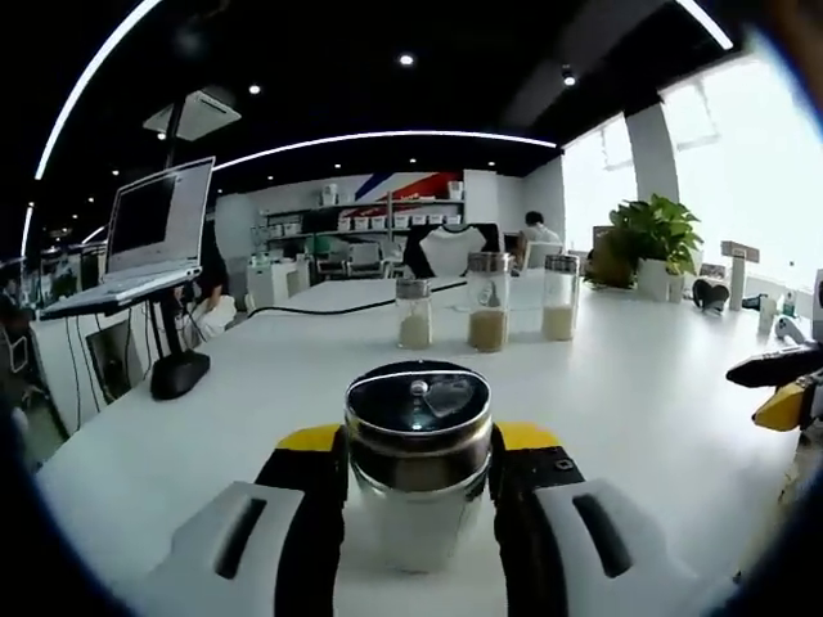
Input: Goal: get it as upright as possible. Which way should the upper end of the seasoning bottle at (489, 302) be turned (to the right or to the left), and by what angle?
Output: turn it 4° to the right
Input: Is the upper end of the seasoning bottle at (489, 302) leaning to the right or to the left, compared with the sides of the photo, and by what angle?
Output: 1° to the left
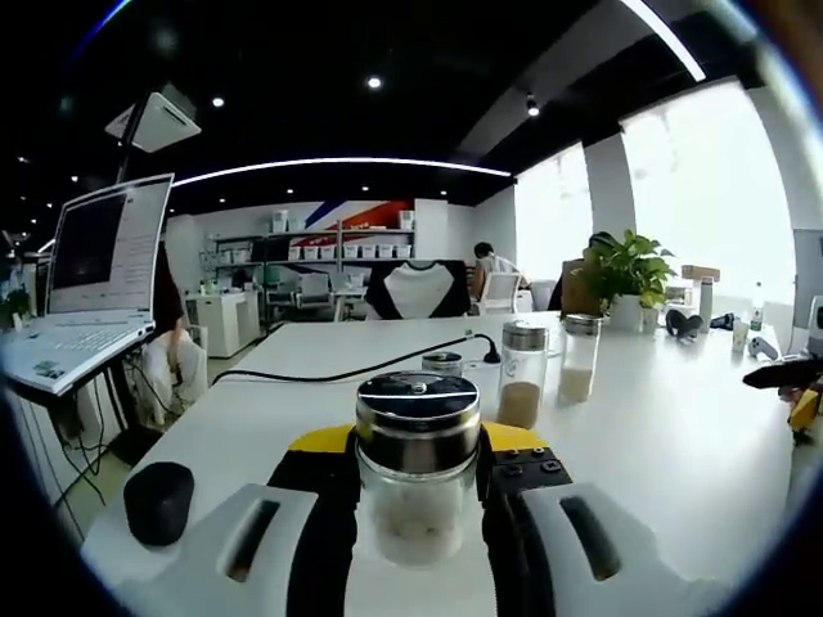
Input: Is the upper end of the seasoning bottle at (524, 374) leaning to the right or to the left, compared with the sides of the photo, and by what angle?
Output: 7° to the right
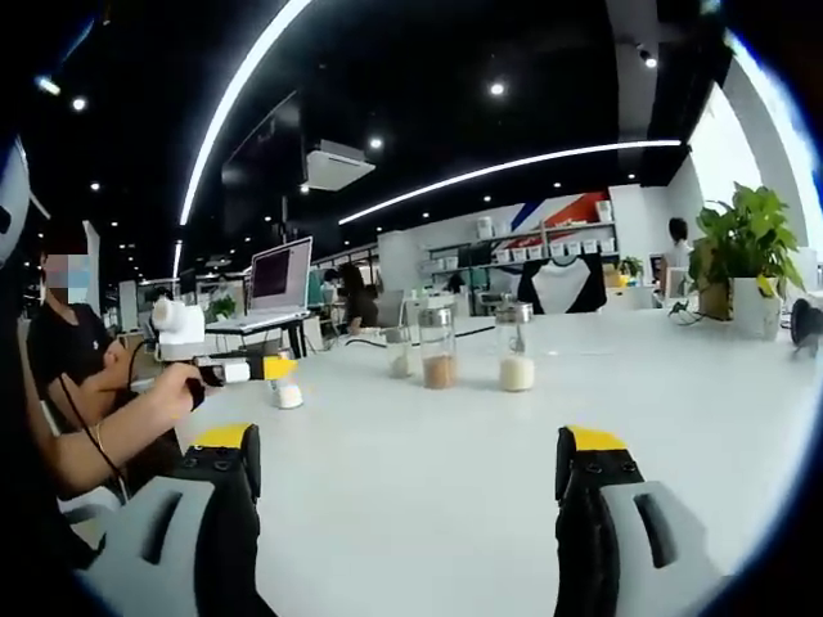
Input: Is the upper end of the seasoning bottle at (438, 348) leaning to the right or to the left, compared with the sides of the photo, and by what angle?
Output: 4° to the left
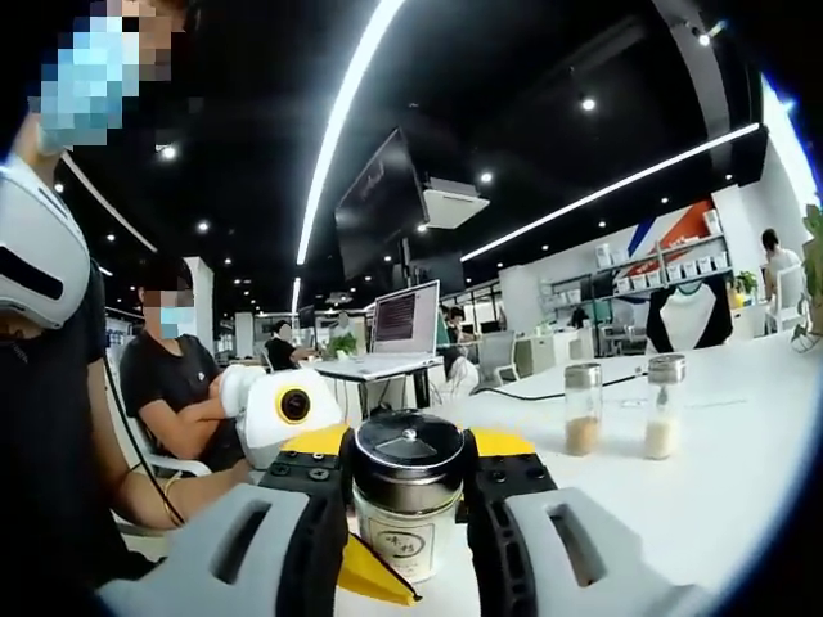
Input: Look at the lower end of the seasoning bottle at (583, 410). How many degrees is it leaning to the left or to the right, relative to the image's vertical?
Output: 0°
